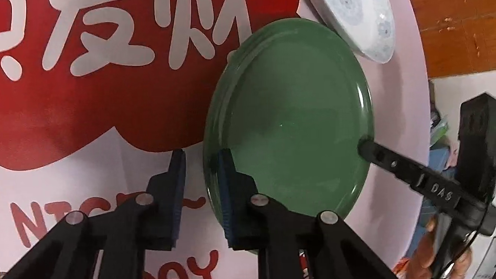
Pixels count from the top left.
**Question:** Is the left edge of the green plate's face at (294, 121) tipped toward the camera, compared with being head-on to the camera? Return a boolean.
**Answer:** true

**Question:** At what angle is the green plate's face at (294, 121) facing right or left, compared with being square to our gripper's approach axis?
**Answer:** 17° right

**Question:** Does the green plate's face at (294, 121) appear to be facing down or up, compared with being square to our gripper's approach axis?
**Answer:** up

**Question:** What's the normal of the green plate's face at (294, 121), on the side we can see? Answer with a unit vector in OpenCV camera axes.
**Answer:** [0.49, 0.13, -0.86]

